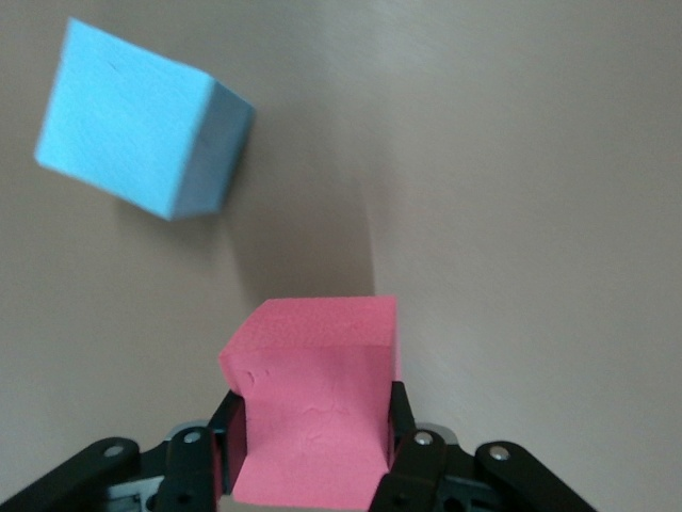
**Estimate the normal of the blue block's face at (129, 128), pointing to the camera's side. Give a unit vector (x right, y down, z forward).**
[-0.04, 0.16, -0.99]

